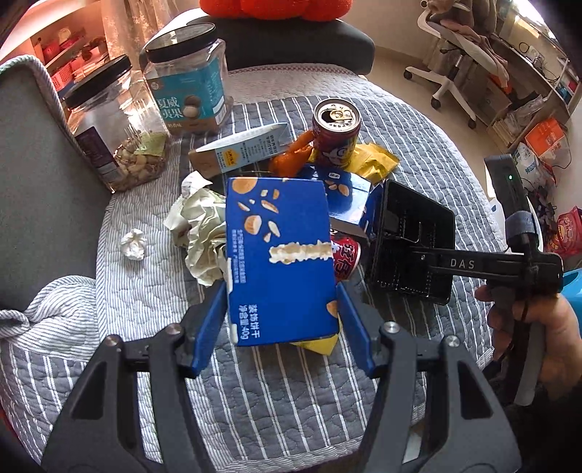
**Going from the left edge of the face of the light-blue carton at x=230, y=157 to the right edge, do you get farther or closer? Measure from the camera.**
farther

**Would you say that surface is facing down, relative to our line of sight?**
yep

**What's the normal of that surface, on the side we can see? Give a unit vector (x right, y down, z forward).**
x=0.41, y=0.47, z=-0.78

